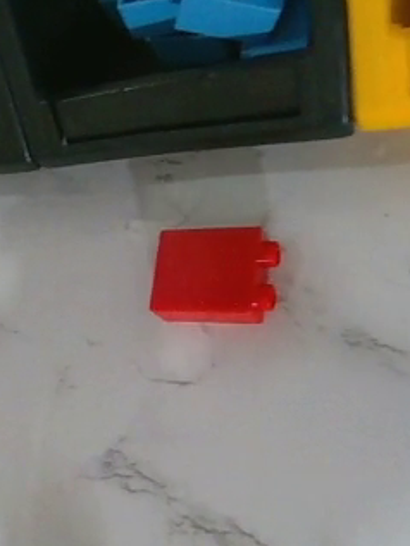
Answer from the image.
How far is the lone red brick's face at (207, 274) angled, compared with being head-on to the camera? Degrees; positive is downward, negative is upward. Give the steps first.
Normal (right, down, forward): x=-0.31, y=-0.31, z=-0.90
Result: -19
